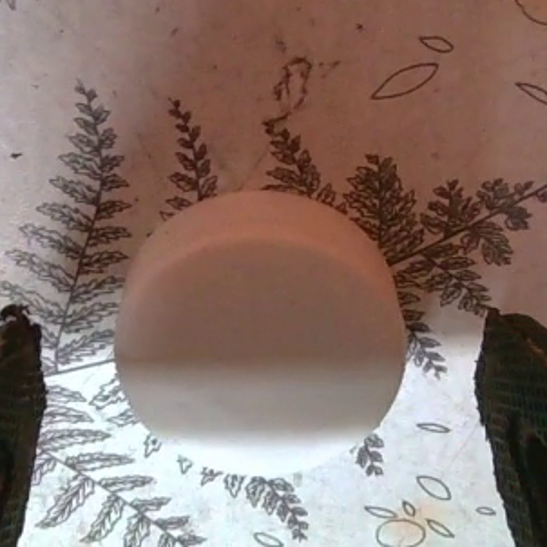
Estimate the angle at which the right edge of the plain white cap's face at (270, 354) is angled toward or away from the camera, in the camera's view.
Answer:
1 degree away
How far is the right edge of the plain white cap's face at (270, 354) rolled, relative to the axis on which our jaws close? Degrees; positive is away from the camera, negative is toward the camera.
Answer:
0
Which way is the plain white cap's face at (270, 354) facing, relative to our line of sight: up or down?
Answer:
down
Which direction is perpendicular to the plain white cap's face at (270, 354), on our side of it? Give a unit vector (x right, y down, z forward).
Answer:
x=0.02, y=0.43, z=-0.90
